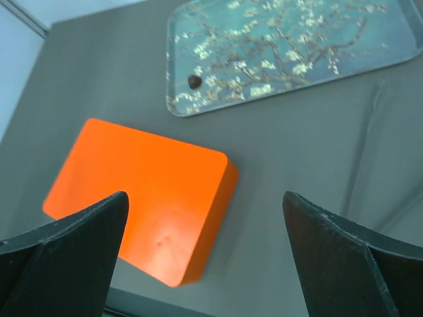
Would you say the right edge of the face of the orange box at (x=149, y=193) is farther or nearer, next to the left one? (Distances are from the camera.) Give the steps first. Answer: Normal (right, down, forward): [-0.34, -0.34, -0.88]
Result: nearer
